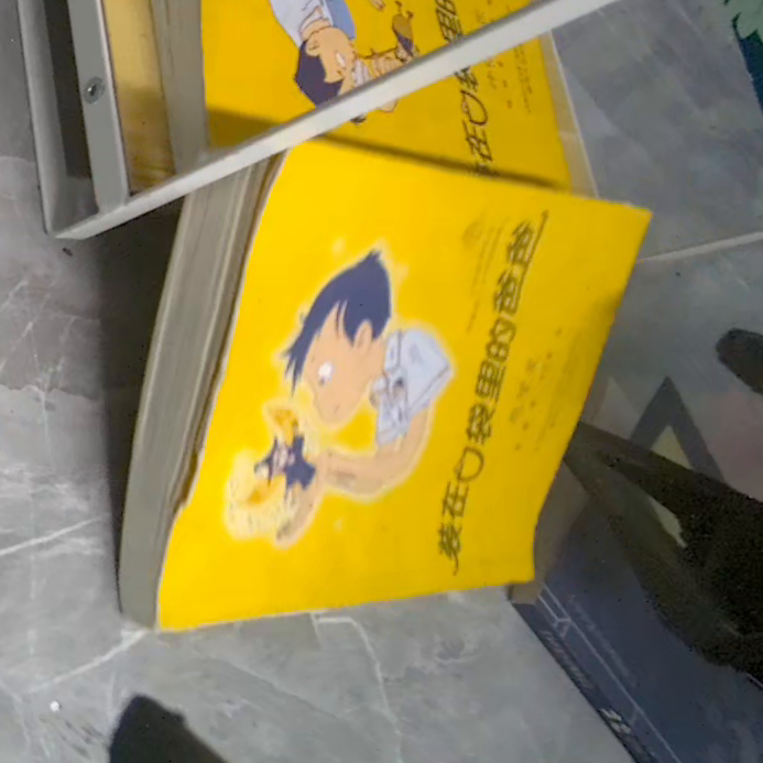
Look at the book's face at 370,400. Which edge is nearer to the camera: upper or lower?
Upper.
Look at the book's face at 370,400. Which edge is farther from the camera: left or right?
Right.
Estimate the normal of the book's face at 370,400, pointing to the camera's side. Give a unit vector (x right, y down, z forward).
x=0.86, y=0.23, z=-0.46
